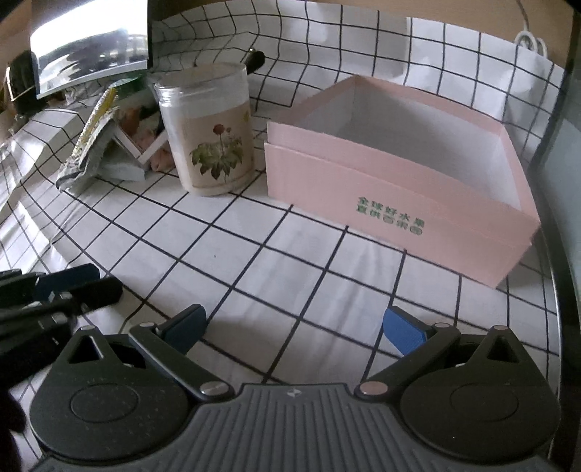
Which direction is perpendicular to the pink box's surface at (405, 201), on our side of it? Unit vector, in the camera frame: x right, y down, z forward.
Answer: x=-0.51, y=0.63, z=-0.59
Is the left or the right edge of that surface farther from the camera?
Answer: left
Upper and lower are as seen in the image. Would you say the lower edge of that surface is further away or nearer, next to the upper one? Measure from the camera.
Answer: further away
